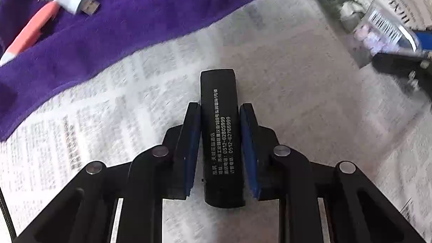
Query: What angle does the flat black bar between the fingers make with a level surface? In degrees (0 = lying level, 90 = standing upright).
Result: 0 deg.
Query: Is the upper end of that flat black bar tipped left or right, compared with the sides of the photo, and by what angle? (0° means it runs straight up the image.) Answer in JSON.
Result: {"direction": "left", "degrees": 3}
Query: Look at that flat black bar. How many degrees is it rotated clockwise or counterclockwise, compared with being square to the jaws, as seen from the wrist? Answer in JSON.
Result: {"direction": "counterclockwise", "degrees": 4}
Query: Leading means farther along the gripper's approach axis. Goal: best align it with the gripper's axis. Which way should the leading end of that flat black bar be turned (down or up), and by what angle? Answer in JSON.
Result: {"turn": "down", "degrees": 47}
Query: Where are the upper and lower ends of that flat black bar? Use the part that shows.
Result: (x=216, y=69) and (x=224, y=208)
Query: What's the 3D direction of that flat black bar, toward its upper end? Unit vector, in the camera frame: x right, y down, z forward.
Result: x=-0.05, y=-0.98, z=0.18
